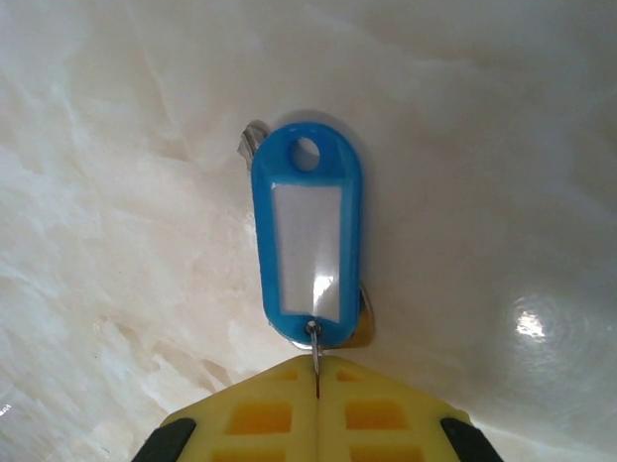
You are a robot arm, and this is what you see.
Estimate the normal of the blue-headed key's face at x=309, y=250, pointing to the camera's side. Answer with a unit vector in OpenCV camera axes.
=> x=-0.33, y=0.42, z=-0.84
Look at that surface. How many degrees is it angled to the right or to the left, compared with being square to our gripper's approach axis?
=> to the left by 19°
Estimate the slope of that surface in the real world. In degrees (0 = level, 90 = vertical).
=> 6°
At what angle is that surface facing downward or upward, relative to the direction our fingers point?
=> 0°
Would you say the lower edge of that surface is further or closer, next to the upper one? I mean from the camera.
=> further
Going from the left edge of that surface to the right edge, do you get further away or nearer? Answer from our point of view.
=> nearer
